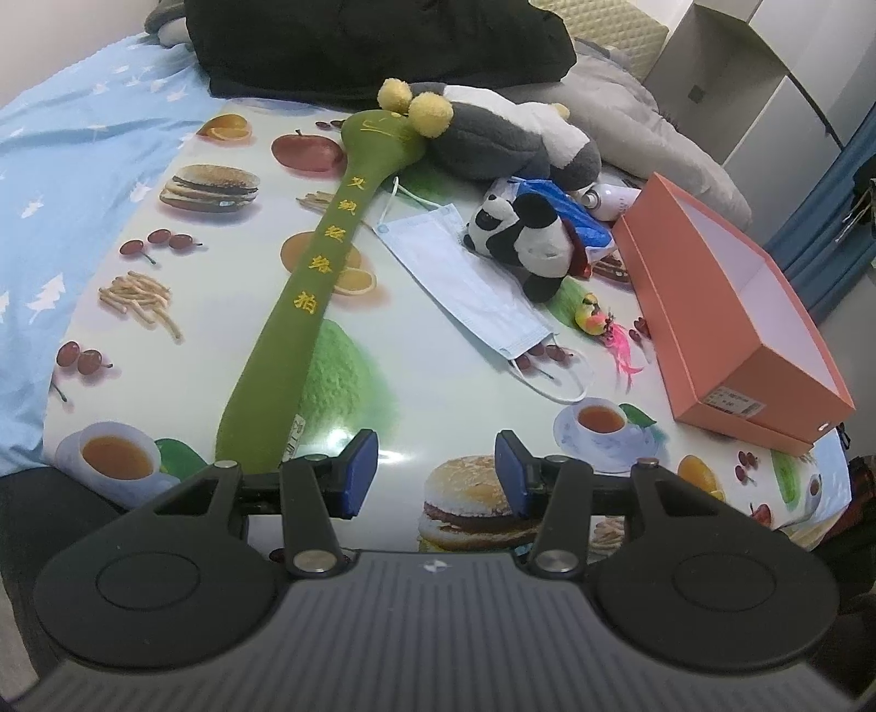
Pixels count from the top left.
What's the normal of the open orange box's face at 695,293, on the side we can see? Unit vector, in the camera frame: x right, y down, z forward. [-0.93, -0.30, -0.20]
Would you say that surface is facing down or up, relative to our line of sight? Up
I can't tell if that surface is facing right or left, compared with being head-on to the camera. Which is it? Left
